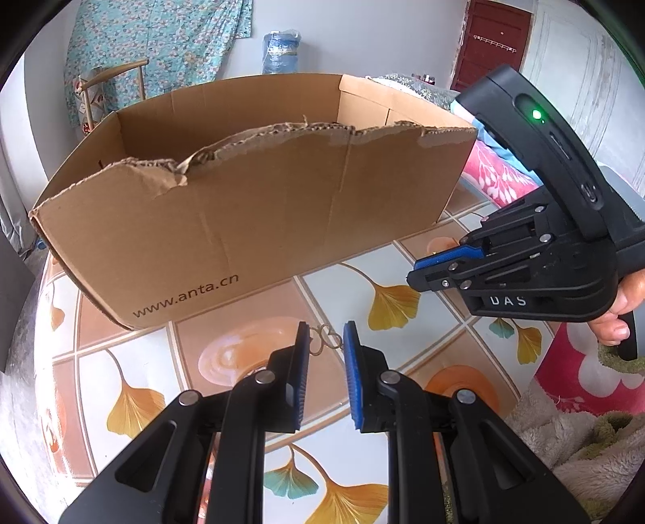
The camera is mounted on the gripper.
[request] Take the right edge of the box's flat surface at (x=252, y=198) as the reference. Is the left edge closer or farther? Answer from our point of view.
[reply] Closer
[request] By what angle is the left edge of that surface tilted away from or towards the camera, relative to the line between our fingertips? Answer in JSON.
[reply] {"direction": "towards", "degrees": 28}
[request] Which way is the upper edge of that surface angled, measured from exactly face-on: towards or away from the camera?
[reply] Towards
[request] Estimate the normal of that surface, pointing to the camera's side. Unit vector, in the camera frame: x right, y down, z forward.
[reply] x=0.47, y=0.72, z=-0.51
